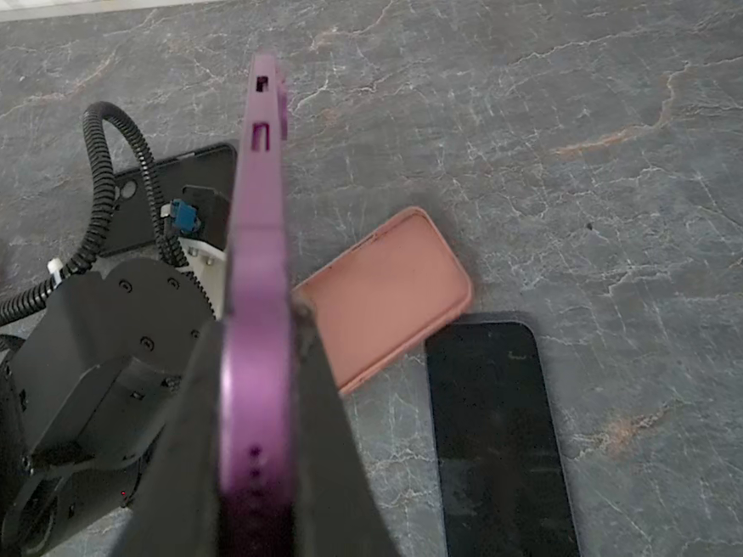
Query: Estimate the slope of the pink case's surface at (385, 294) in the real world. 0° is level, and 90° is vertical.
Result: 2°
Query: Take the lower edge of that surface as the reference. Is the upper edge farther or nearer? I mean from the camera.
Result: farther
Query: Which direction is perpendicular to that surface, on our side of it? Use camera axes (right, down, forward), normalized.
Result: [-0.22, -0.27, -0.94]
